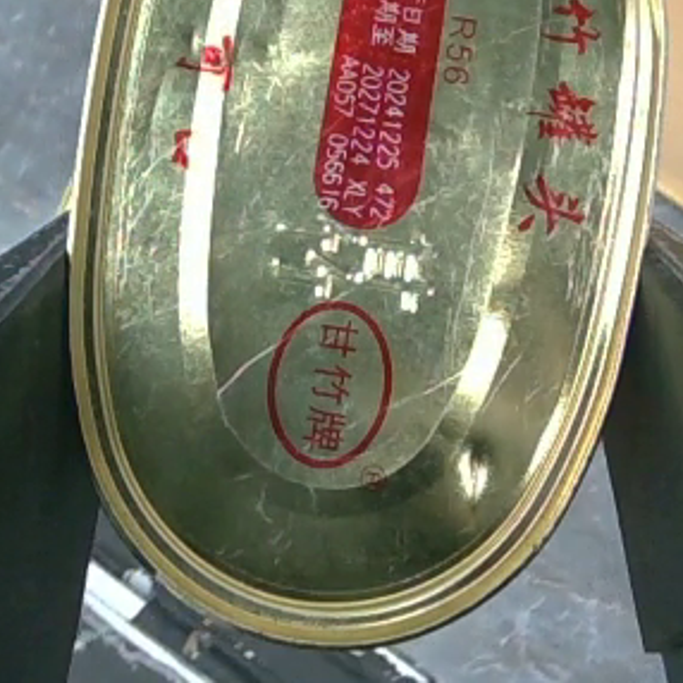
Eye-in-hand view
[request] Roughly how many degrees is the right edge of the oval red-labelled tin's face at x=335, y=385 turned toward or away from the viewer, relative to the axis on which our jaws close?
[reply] 1° away
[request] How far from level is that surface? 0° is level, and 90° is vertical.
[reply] 11°
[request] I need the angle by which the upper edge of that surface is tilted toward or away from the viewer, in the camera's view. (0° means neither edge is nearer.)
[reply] 9° toward
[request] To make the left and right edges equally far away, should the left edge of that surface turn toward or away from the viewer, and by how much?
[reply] 0°
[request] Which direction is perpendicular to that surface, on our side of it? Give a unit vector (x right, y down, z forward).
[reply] [0.00, 0.12, -0.99]
